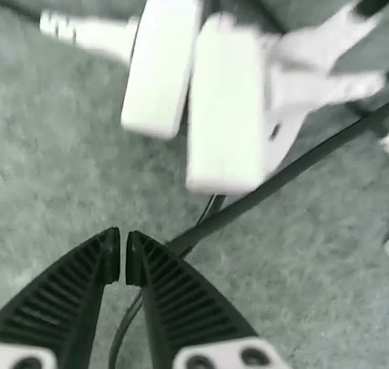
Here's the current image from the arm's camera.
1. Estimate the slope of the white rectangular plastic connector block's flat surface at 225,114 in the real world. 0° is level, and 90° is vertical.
20 degrees.
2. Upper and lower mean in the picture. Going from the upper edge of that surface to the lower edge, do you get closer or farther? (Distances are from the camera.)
Closer.
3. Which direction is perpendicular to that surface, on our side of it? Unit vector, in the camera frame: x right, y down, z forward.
[0.03, -0.16, -0.99]
